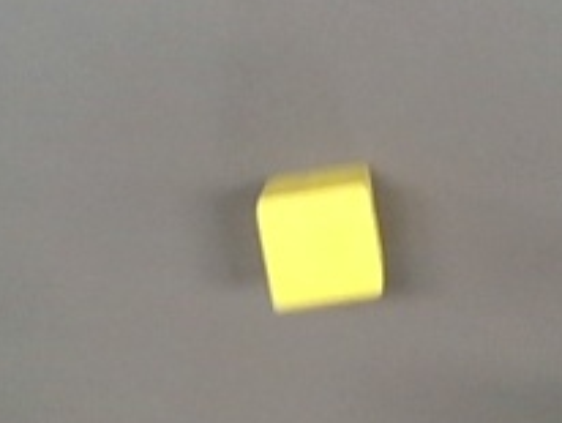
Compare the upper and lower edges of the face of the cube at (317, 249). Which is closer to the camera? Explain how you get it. Normal (right, down, forward): [-0.09, 0.18, -0.98]
Result: the upper edge
